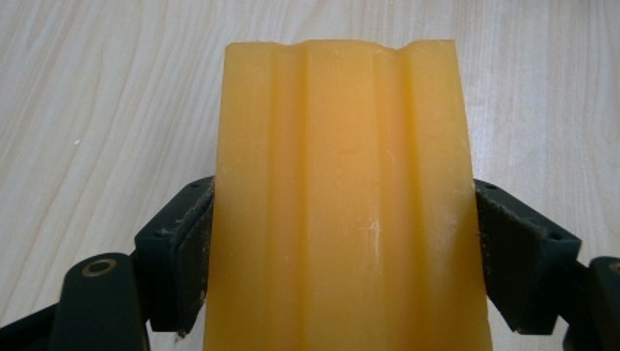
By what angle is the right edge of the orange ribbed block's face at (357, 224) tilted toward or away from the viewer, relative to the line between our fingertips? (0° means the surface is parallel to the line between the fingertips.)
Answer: 0 degrees
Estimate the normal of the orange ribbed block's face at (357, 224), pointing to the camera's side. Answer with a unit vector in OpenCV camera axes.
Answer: (0.00, -0.25, -0.97)
